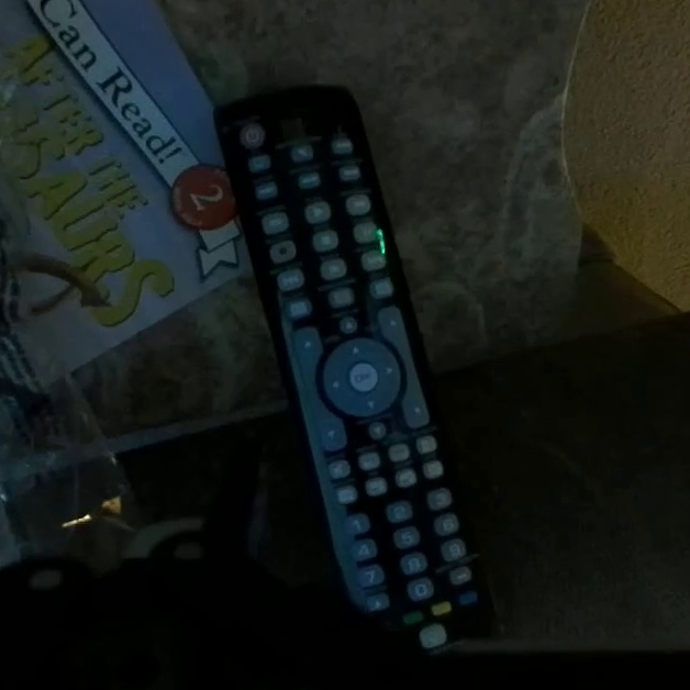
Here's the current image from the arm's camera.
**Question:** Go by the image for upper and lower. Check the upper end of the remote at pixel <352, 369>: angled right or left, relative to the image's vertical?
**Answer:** left

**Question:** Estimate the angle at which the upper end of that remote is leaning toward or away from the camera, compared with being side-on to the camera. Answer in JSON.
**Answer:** {"direction": "away", "degrees": 3}

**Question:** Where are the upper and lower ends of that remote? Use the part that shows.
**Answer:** <279, 90> and <426, 652>

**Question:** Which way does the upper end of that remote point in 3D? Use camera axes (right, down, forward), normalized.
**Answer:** x=-0.25, y=-0.96, z=0.08

